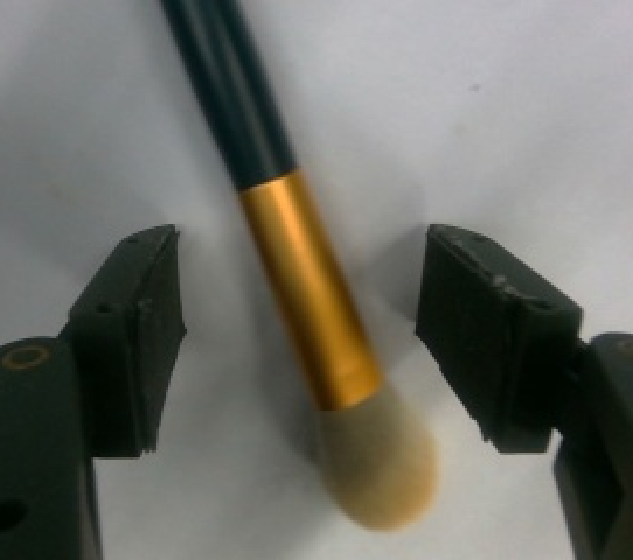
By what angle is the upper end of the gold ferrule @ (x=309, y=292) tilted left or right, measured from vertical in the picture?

20 degrees left

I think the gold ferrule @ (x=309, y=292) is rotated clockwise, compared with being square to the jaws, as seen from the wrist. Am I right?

No

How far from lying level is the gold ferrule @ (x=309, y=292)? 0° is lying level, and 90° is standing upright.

2 degrees

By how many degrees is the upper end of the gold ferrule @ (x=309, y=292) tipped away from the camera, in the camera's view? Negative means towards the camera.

-20

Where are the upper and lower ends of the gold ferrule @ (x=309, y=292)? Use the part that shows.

(x=269, y=181) and (x=350, y=405)

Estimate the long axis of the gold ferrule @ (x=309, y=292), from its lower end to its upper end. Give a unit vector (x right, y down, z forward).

(-0.32, -0.90, -0.30)

